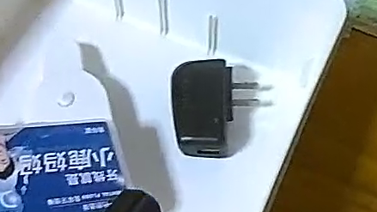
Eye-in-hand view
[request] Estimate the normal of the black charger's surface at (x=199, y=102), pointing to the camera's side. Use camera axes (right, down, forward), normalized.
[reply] x=-0.22, y=-0.44, z=-0.87
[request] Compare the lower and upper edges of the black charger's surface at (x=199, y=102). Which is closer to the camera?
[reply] the lower edge
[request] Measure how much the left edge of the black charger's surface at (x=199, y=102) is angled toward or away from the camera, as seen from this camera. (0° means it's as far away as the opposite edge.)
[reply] 13 degrees away from the camera
